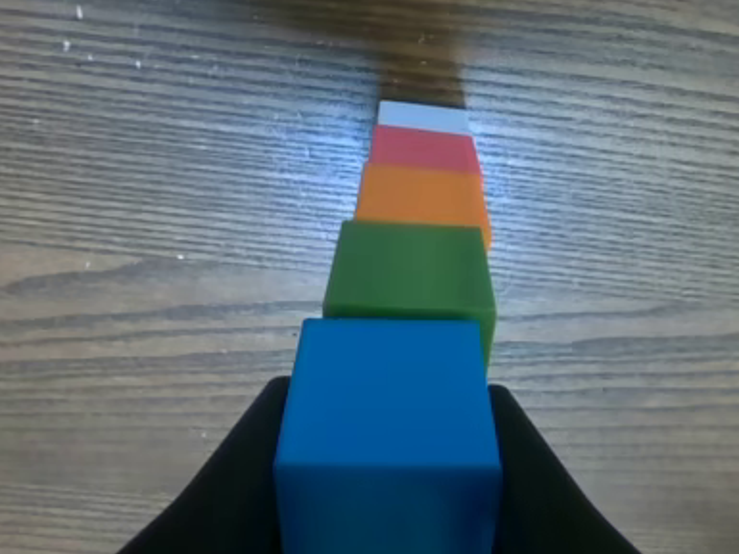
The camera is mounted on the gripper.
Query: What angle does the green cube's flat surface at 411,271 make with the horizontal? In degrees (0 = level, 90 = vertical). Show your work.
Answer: Normal (right, down, forward): [0.01, -0.78, -0.63]
Up: [-0.04, 0.54, -0.84]
Result: 84°.
